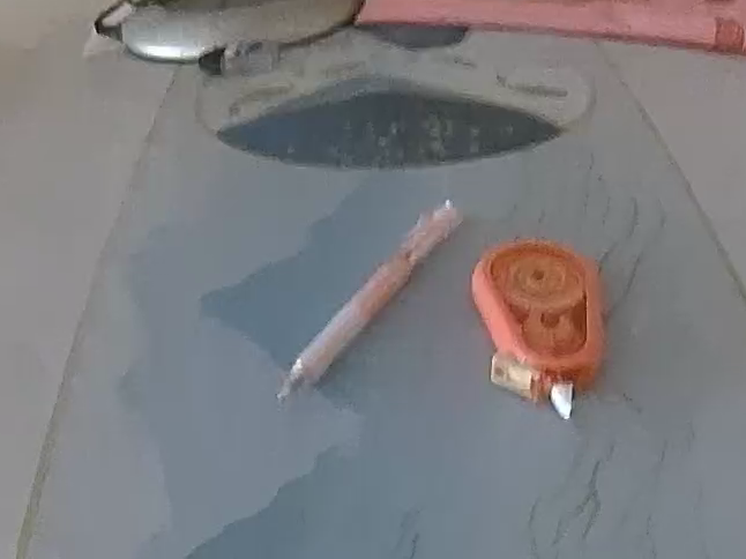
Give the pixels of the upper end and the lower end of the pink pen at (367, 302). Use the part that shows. (455, 206) and (282, 401)
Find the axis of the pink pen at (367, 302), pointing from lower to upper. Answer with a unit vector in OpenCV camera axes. [0.49, -0.56, 0.67]
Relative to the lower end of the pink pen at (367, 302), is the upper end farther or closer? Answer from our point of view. farther
